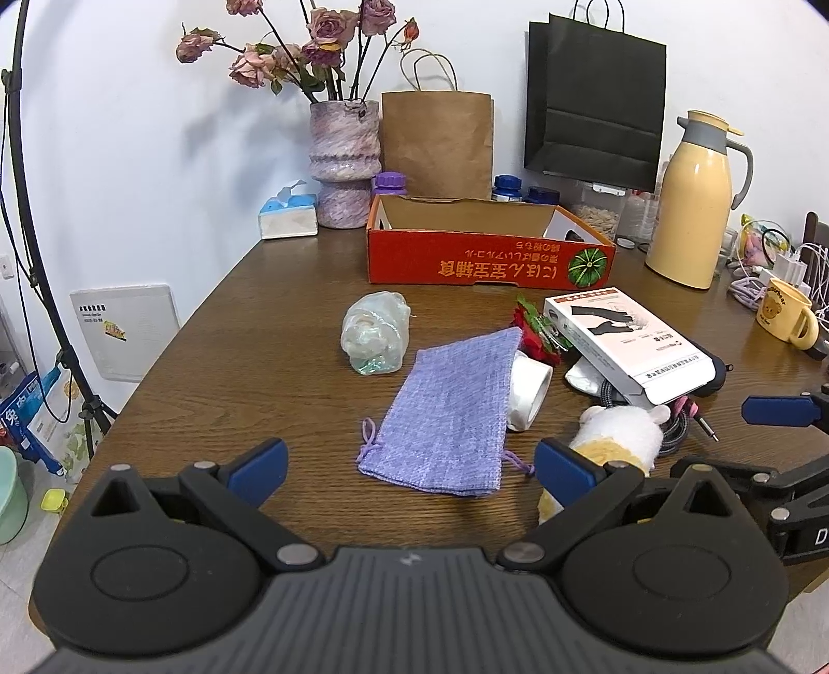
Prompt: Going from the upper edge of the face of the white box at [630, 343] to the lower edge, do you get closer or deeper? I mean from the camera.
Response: closer

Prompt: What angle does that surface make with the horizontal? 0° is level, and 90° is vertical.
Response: 6 deg

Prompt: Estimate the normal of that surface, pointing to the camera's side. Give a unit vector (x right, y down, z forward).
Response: (-0.06, -0.83, -0.55)

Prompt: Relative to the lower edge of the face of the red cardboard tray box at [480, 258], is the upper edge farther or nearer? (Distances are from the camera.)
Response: nearer

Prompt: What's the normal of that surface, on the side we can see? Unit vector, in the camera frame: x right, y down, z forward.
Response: (0.03, 0.57, -0.82)

